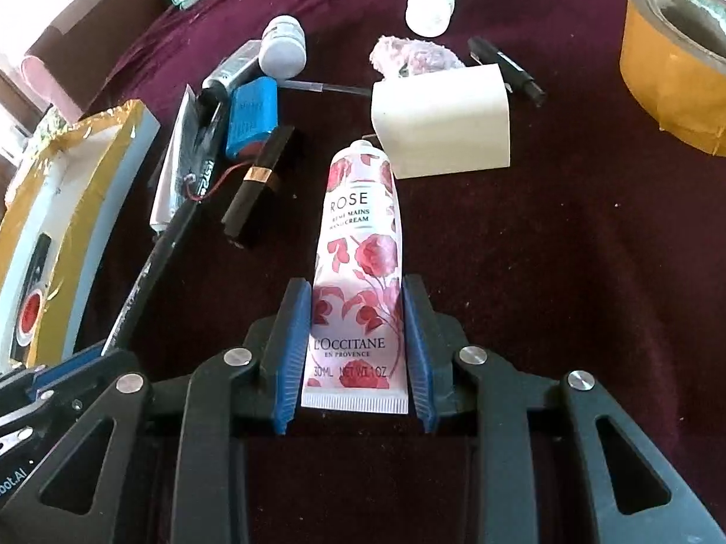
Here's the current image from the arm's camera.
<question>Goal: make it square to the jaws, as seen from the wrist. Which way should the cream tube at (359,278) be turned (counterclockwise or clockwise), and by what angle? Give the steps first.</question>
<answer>Ends: upper (360,141); lower (358,413)
Axis, lower to upper (right, down, forward): (0.00, -0.96, 0.29)
Fingers: (-0.03, -0.45, 0.89)
Result: turn it CCW by 1 deg</answer>
